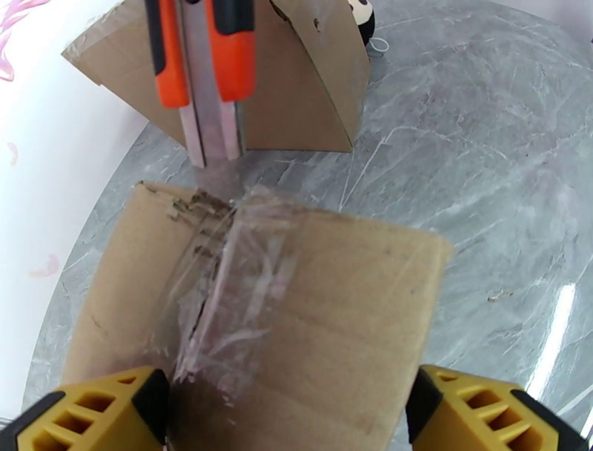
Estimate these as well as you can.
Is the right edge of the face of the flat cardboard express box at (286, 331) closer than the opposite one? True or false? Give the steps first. Normal (right, down, forward): [-0.34, -0.38, -0.86]
Result: True.
